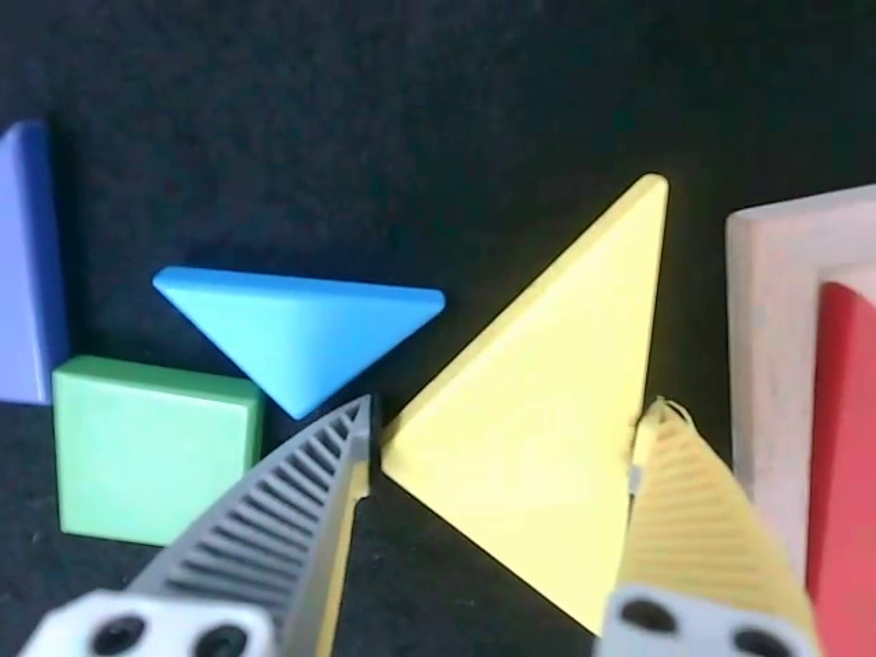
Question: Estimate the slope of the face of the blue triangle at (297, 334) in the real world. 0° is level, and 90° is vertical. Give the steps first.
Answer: Normal (right, down, forward): [0.01, 0.39, -0.92]
Up: [0.00, 0.38, -0.93]
Result: 1 degree

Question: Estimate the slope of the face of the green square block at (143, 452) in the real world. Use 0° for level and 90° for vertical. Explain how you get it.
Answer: Normal (right, down, forward): [-0.01, 0.35, -0.94]
Up: [0.00, 0.38, -0.93]
Result: 2 degrees

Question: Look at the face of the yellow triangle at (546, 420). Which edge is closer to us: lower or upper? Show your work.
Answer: Normal (right, down, forward): [0.02, 0.39, -0.92]
Result: upper

